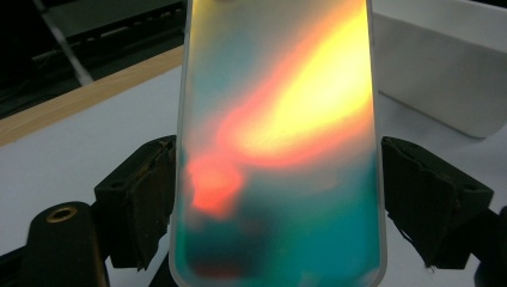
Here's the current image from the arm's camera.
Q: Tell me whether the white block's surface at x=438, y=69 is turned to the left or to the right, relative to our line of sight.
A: Left
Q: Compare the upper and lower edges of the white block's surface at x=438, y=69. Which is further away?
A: Lower
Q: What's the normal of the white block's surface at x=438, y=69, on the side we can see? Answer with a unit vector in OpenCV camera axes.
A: [-0.76, 0.55, -0.35]
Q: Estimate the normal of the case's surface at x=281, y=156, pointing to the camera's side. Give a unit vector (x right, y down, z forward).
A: [0.00, -0.13, -0.99]
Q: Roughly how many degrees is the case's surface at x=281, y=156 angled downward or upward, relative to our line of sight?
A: 5° up
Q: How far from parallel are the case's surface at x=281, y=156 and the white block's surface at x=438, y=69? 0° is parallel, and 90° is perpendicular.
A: 74°
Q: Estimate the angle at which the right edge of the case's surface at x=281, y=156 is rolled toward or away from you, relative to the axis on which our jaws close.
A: 0°
